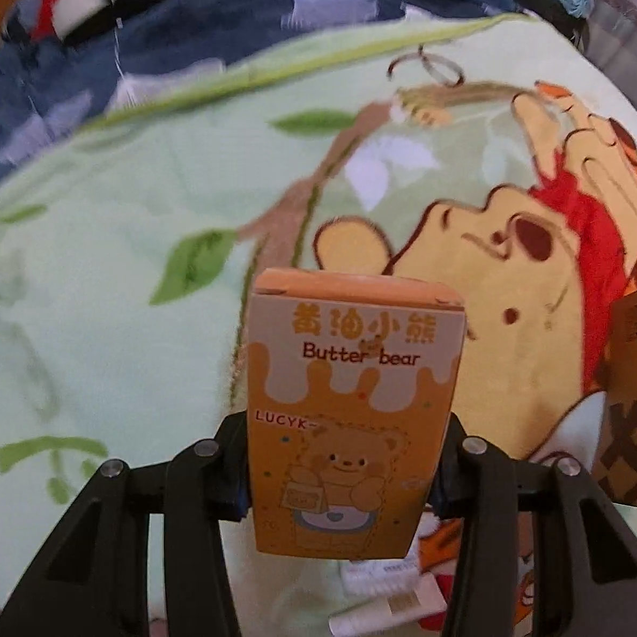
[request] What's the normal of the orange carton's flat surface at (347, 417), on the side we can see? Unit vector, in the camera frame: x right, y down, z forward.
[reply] x=-0.09, y=0.19, z=-0.98
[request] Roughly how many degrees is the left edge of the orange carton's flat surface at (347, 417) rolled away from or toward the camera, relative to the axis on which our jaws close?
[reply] 1° away
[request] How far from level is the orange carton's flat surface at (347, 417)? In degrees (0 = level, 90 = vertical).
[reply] 25°
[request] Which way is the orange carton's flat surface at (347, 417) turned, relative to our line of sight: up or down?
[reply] down
